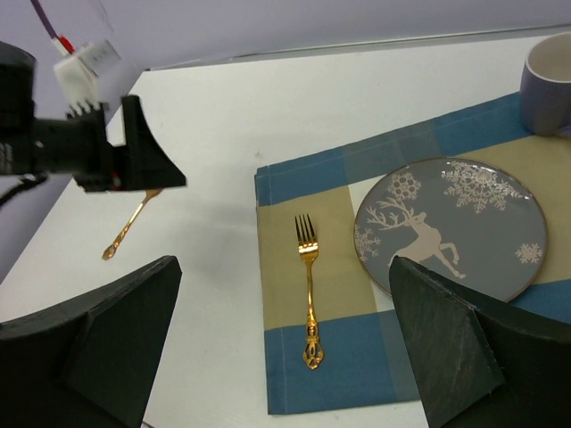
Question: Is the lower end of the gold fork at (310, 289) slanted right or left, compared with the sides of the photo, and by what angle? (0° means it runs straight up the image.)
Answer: 2° right

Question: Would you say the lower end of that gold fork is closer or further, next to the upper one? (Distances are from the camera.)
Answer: closer

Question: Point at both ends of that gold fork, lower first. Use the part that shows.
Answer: (313, 369) and (307, 215)

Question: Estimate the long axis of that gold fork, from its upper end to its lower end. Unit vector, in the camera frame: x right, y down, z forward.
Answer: (0.01, 0.86, -0.51)

